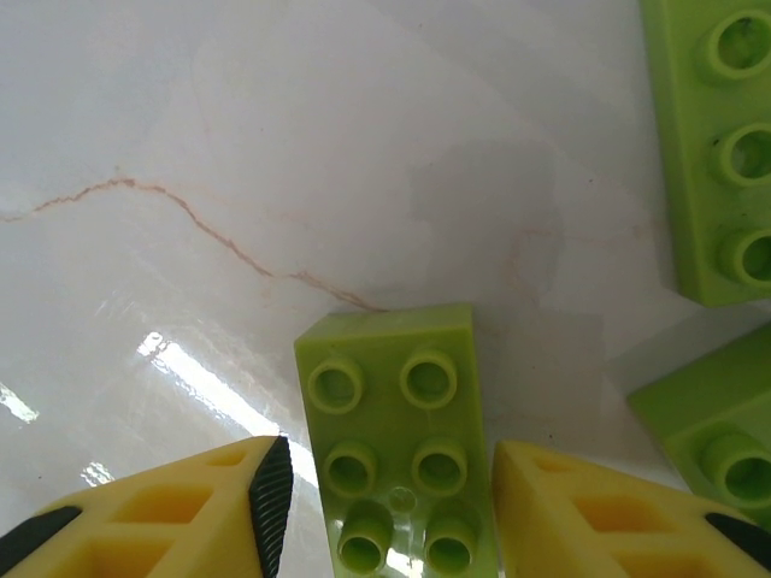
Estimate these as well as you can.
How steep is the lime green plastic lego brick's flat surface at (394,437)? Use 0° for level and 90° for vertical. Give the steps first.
Normal (right, down, forward): x=-0.17, y=0.17, z=-0.97
Up: x=-0.17, y=0.18, z=-0.97
Result: 1°

